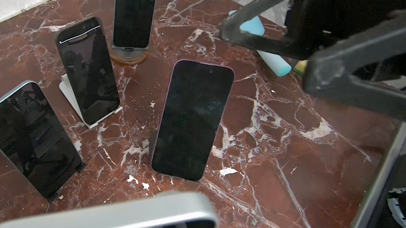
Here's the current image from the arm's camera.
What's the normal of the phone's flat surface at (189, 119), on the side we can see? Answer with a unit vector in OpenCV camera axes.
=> x=0.23, y=0.28, z=-0.93
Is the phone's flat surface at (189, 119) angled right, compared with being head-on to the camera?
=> yes
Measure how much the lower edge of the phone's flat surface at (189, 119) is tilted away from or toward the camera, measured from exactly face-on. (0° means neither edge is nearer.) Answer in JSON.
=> {"direction": "away", "degrees": 18}
